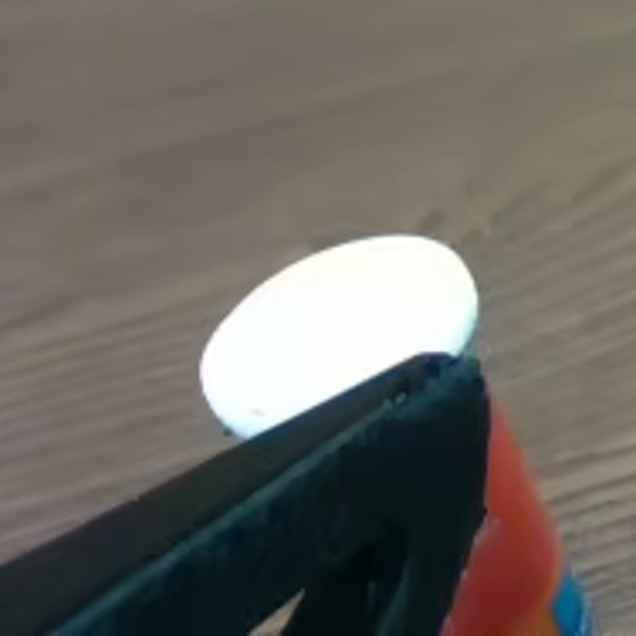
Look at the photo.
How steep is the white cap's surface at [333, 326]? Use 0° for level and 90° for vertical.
3°.
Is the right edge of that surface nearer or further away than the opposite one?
Nearer.
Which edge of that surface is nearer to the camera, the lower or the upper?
The lower edge.
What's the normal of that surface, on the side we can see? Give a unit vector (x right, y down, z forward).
(-0.33, -0.70, -0.64)
